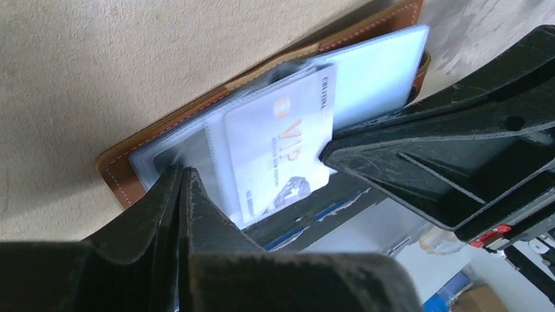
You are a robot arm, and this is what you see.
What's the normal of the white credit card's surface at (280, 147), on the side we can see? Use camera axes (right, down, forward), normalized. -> (0.54, 0.62, -0.57)
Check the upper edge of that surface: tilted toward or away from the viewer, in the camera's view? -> Toward.
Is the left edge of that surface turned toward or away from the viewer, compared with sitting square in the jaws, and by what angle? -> 23 degrees toward.
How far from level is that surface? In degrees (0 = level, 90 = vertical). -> 11 degrees.
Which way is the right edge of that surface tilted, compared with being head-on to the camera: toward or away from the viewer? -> Away.
